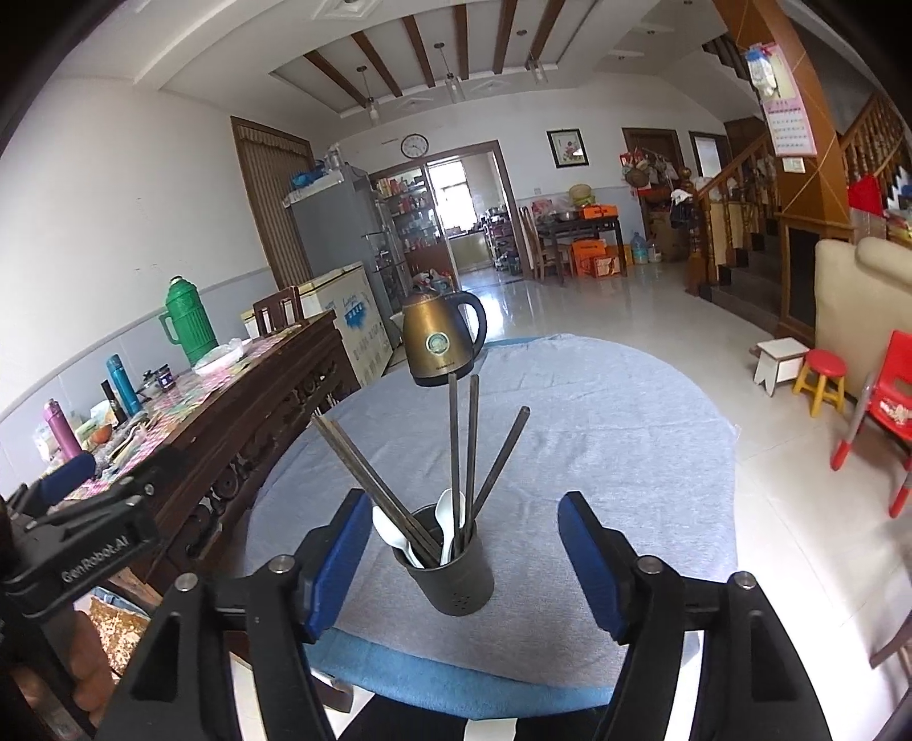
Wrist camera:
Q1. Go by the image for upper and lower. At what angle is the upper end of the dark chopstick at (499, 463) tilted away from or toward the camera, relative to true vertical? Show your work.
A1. Ends: upper (527, 406); lower (470, 518)
Axis, lower to upper (right, down, forward): x=0.31, y=-0.87, z=-0.39
Up: x=-0.26, y=-0.89, z=-0.39
Result: 3 degrees toward.

